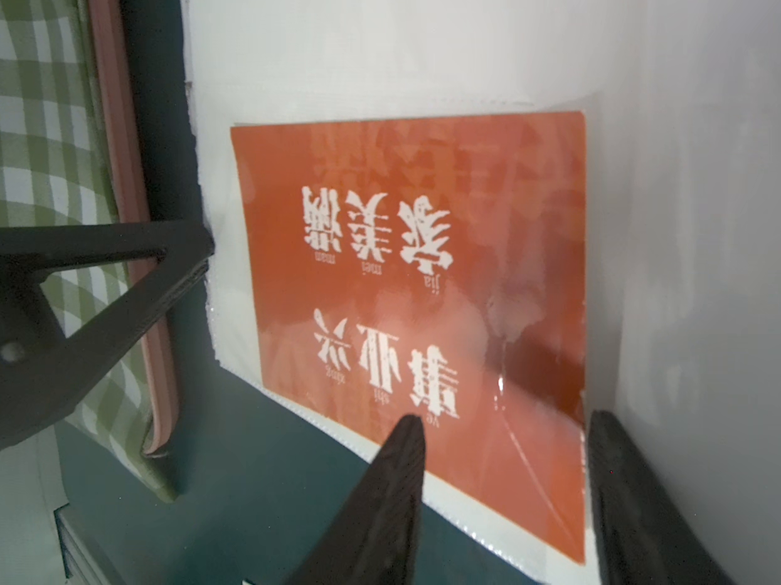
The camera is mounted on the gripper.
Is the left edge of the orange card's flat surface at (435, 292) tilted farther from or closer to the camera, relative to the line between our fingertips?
Farther from the camera.

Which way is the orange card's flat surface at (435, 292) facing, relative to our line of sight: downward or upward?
Downward.

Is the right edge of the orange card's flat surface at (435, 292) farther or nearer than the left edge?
Nearer.

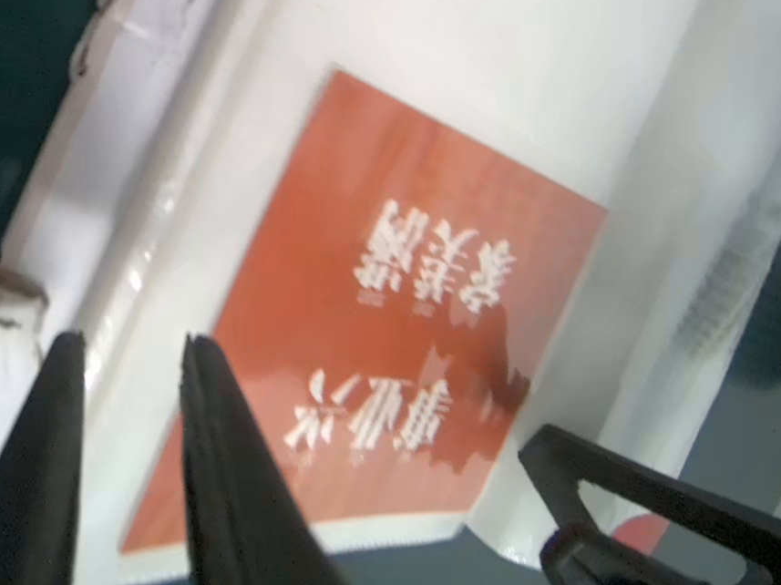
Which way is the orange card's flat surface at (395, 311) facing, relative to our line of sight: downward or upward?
Downward.

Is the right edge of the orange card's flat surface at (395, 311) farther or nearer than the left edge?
Farther.

